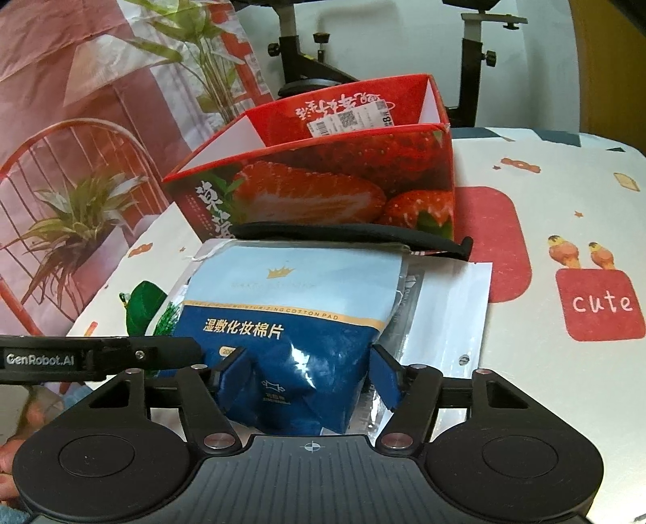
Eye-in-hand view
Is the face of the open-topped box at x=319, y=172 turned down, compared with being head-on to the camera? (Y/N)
Y
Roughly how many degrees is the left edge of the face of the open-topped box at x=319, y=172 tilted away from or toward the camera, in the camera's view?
18 deg away from the camera
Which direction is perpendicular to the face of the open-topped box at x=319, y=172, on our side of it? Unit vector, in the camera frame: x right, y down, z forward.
[-0.27, 0.71, -0.65]
